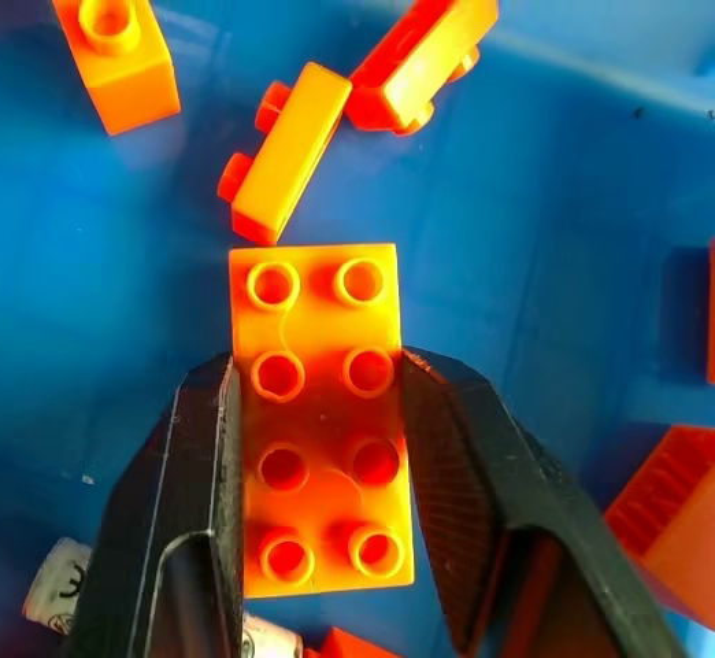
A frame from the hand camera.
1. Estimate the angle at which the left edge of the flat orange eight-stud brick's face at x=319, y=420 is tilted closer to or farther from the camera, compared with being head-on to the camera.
closer by 7 deg
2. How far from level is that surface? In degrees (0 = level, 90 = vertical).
3 deg
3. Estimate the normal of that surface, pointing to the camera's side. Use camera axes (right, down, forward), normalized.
x=0.18, y=-0.07, z=-0.98
